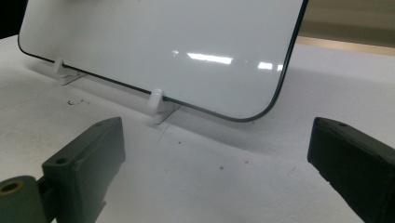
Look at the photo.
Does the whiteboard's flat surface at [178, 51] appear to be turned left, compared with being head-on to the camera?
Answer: Yes.
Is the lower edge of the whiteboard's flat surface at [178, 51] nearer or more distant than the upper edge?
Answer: Nearer.
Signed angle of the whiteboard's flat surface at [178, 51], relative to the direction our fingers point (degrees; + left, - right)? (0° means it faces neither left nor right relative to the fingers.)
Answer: 25
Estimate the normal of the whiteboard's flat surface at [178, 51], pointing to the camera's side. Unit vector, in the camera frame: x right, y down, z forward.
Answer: [-0.40, -0.07, -0.92]
